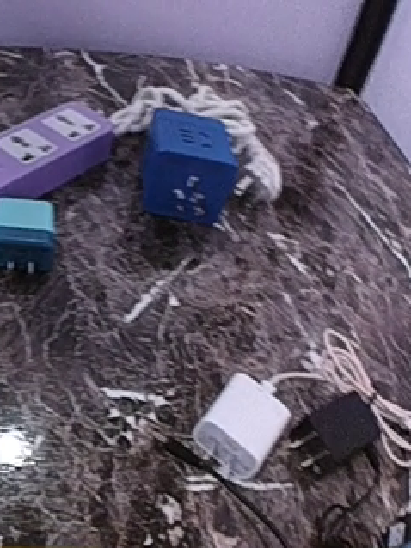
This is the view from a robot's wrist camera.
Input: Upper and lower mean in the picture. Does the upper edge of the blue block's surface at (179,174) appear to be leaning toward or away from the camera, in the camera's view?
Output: toward
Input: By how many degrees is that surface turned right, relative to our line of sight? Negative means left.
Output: 6
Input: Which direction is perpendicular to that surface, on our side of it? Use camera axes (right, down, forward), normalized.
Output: (0.08, 0.71, -0.70)
